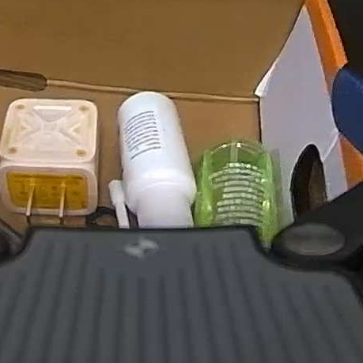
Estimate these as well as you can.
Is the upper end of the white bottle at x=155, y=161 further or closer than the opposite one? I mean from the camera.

further

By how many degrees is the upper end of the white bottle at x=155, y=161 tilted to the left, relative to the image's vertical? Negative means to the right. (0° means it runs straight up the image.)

8

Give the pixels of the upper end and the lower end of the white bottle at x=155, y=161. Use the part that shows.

x=146, y=91 and x=165, y=231

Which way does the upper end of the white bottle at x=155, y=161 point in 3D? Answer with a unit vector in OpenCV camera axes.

[-0.13, -0.74, 0.66]

